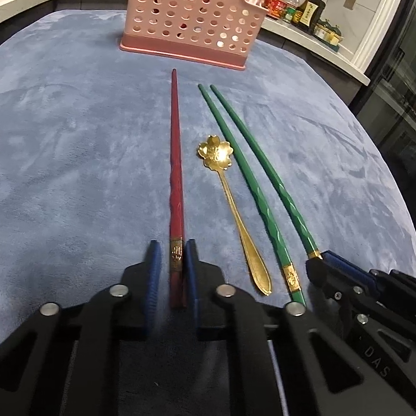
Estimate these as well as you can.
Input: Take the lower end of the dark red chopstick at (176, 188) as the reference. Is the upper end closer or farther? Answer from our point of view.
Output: farther
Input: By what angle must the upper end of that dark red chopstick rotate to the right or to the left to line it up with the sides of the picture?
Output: turn it 1 degree right
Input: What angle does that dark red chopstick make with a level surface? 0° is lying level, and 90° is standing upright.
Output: 0 degrees
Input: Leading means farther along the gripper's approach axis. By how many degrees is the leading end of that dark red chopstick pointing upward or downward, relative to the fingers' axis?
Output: 40 degrees up
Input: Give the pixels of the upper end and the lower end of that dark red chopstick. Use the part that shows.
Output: (174, 69) and (177, 307)
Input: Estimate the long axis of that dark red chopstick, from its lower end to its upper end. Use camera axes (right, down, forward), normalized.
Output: [-0.08, -0.87, 0.49]
